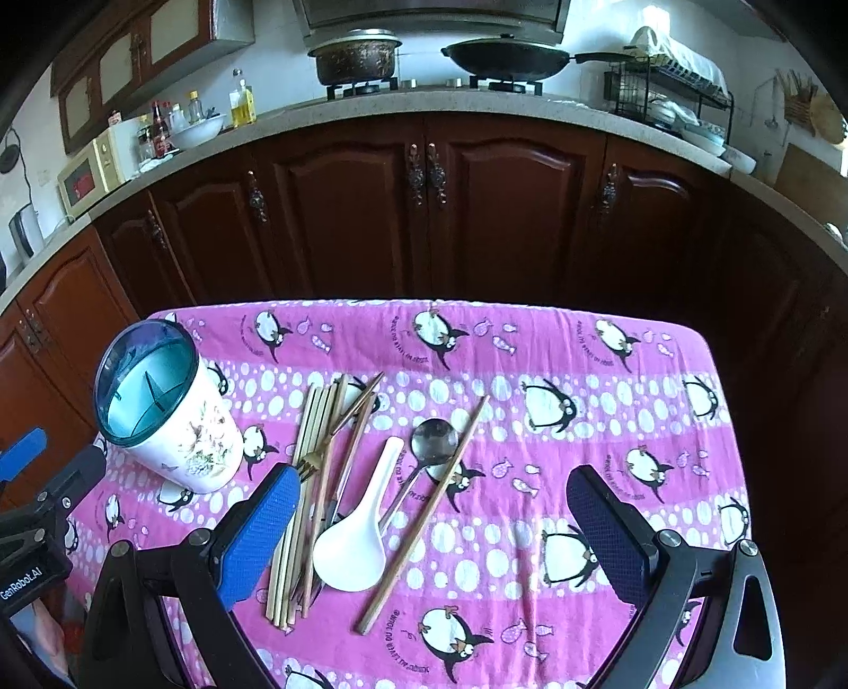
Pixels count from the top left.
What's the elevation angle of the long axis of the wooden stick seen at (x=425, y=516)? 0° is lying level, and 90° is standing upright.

1°

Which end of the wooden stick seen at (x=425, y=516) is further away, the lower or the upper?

the upper end

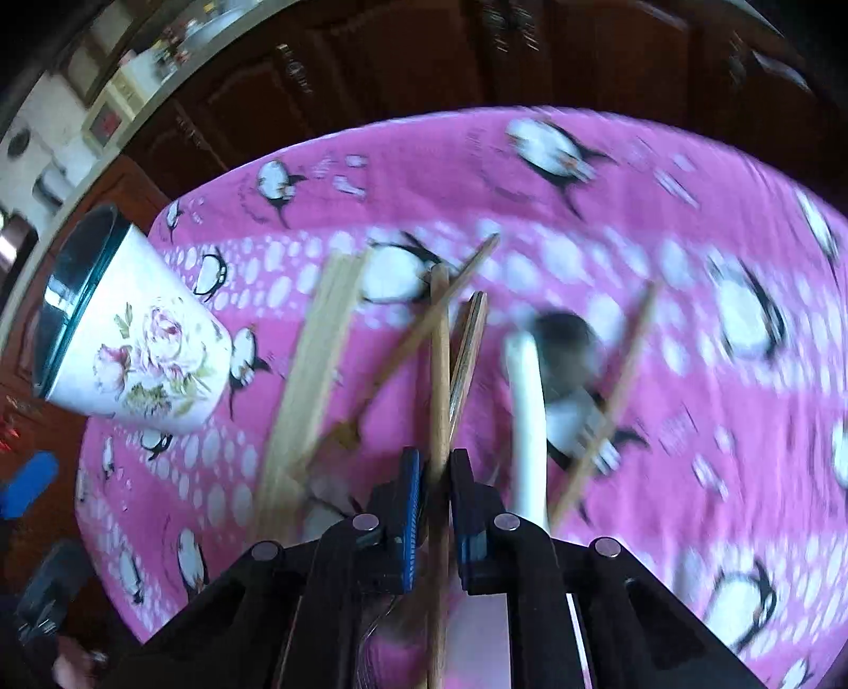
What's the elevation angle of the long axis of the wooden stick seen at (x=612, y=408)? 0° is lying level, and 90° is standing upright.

1°

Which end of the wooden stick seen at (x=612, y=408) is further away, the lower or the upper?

the upper end

